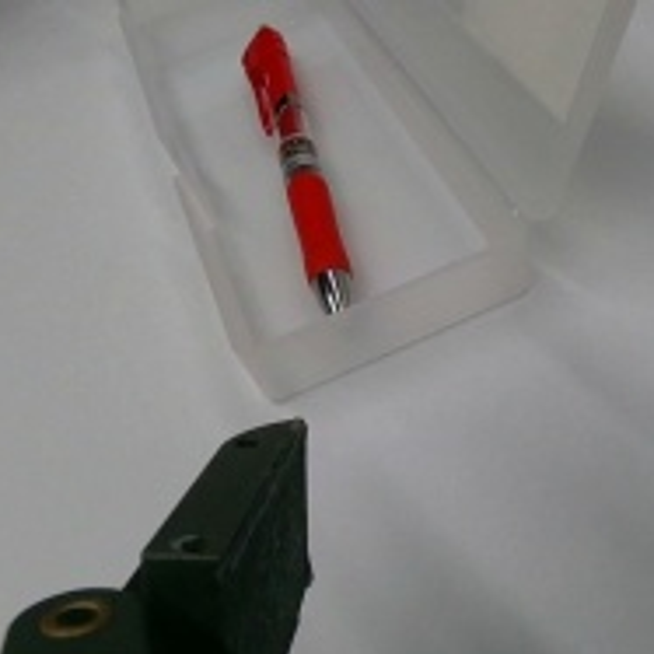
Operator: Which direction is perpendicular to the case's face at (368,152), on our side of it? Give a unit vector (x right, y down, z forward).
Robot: x=-0.28, y=-0.64, z=-0.72
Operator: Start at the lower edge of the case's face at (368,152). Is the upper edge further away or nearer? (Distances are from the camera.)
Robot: further away
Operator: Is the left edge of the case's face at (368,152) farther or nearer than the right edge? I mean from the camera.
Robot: farther
